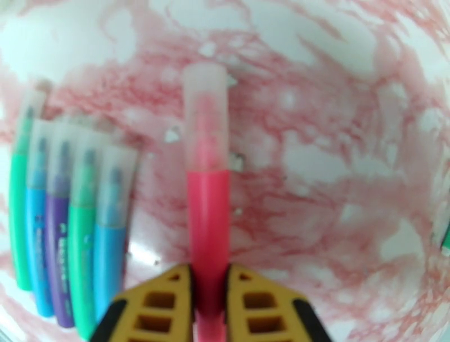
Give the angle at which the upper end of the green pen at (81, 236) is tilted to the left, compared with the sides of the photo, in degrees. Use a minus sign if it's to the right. -2
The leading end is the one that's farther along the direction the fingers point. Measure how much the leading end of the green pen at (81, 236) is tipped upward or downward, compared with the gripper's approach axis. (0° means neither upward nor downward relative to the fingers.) 61° up.
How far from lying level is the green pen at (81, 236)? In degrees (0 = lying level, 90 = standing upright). 4°.
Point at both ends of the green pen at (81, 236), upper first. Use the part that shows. (95, 131) and (86, 339)
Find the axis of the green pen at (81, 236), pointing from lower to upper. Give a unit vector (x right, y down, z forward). x=0.19, y=-0.98, z=0.00
